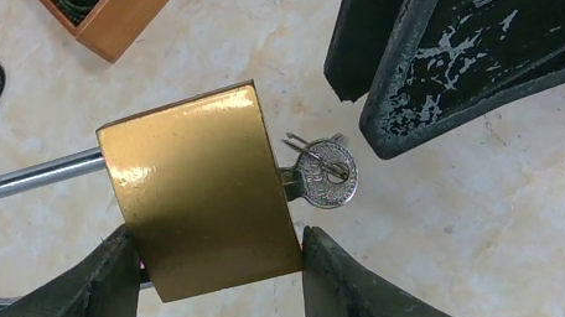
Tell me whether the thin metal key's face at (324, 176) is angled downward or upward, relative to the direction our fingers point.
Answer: Upward
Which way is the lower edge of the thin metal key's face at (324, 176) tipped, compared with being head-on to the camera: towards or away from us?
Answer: Away from us
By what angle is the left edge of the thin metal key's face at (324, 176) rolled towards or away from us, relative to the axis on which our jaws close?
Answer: Away from us by 2°
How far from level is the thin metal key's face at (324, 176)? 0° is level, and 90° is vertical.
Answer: 31°
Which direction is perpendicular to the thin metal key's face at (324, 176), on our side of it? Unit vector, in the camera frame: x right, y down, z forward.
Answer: [0.07, 0.16, -0.99]
